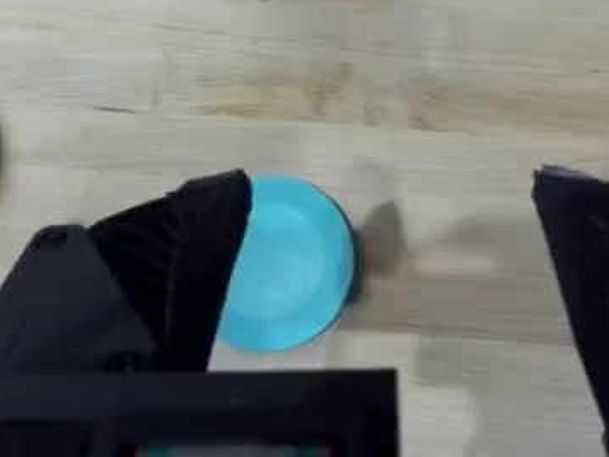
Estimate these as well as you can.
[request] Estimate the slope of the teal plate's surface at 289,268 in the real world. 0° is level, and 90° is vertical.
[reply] 2 deg
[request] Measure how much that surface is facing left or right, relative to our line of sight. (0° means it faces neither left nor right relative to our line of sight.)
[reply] 13 deg left
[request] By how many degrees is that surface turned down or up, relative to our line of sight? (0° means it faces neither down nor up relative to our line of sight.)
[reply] 1 deg up
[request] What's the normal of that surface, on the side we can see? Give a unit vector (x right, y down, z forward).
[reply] [-0.20, -0.08, -0.98]
